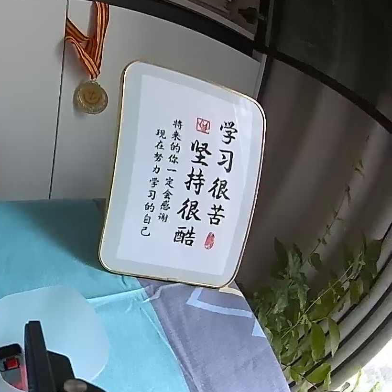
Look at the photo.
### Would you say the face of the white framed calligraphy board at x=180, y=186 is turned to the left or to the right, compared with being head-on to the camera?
To the right.

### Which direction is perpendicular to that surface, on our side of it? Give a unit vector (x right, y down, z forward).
[0.44, 0.14, -0.89]

